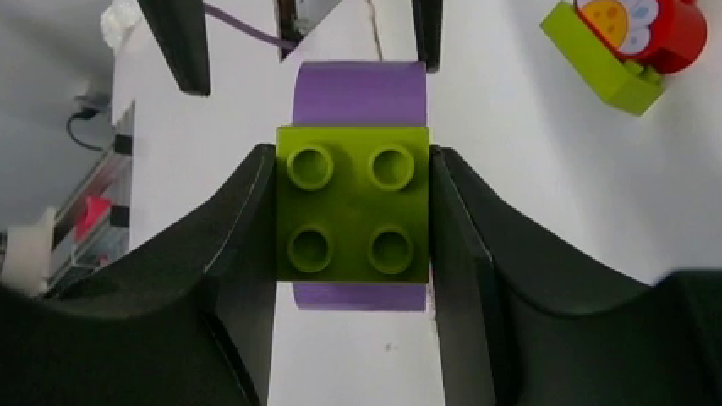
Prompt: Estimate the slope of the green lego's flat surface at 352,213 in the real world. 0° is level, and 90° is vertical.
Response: 51 degrees.

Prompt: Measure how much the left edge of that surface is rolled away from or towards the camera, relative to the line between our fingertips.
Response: 3 degrees away from the camera.

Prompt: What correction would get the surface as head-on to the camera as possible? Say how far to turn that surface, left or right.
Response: Turn it 4 degrees right.

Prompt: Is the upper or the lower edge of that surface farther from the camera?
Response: The lower edge.

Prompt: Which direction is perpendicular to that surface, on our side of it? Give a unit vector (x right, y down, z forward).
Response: (-0.06, 0.13, -0.99)

